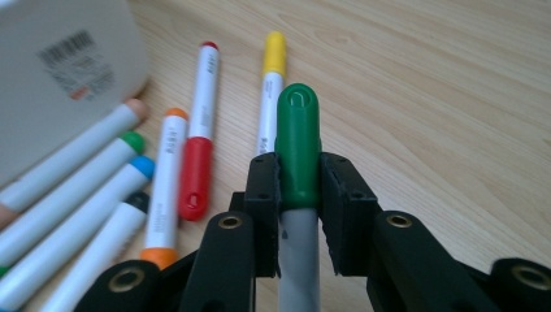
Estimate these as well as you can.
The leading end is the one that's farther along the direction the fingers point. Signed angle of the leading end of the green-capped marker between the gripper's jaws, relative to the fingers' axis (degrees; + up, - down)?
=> 56
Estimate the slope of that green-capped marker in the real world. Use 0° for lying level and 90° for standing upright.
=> 13°
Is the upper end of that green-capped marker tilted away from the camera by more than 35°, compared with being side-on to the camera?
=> No
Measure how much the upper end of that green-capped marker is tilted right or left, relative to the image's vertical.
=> 1° left
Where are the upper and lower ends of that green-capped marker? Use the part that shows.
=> (299, 83) and (300, 209)
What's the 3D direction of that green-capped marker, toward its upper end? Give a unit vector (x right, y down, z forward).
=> [0.02, -0.96, 0.29]
